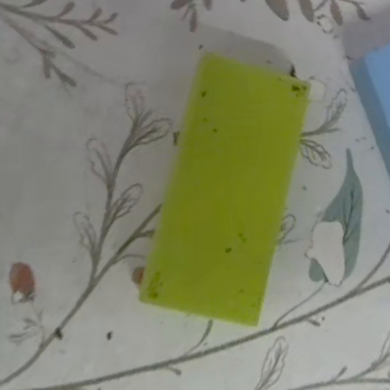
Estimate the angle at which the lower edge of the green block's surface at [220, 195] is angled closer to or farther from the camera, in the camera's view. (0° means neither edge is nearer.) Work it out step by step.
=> Normal (right, down, forward): x=0.05, y=-0.01, z=-1.00
Result: 0 degrees.
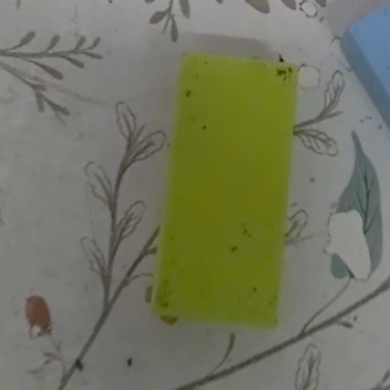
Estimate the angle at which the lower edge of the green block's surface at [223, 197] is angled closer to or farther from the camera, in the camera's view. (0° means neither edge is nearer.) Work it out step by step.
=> Normal (right, down, forward): x=-0.05, y=-0.14, z=-0.99
Result: Closer by 8 degrees.
